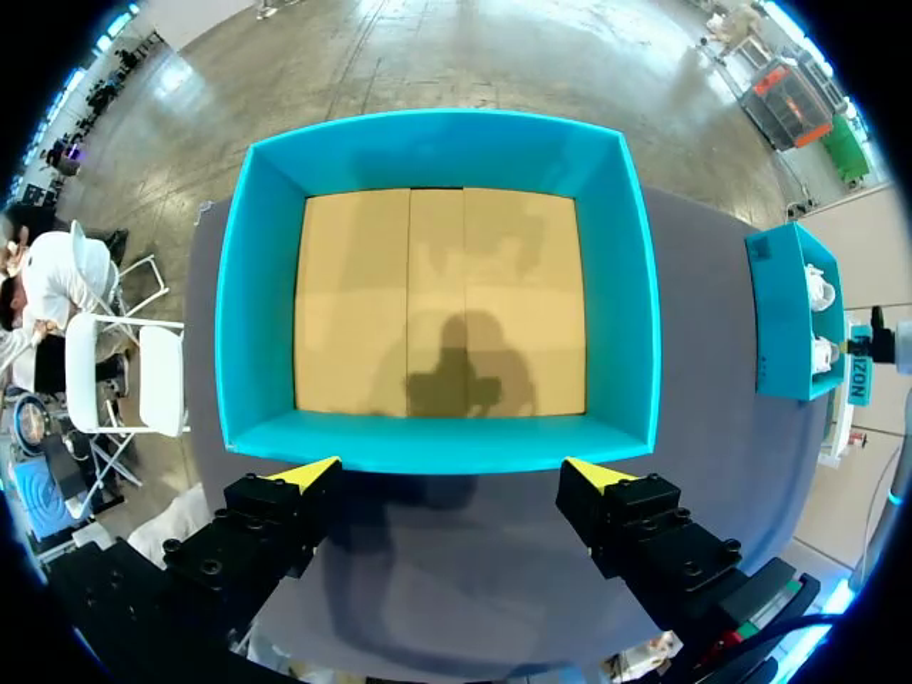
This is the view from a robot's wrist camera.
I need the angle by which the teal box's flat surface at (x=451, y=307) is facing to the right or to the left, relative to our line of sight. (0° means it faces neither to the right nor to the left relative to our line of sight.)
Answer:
0°.
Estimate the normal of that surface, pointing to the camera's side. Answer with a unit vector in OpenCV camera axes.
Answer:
x=0.02, y=-0.02, z=-1.00
